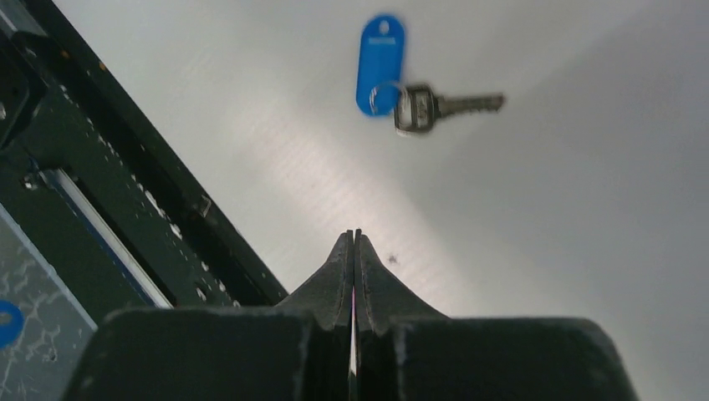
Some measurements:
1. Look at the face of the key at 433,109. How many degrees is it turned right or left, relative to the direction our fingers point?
21 degrees left.
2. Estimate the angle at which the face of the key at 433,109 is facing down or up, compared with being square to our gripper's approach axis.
37 degrees up.
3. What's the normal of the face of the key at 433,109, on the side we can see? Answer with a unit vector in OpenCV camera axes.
[-0.29, 0.23, -0.93]
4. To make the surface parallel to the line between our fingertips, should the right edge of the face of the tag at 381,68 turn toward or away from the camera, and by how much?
Turn it 16 degrees away from the camera.
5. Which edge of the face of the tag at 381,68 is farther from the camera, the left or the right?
The left edge.
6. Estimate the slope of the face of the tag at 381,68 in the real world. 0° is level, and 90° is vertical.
1 degree.
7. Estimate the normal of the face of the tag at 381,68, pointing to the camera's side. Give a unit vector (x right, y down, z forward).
[-0.28, 0.17, -0.95]
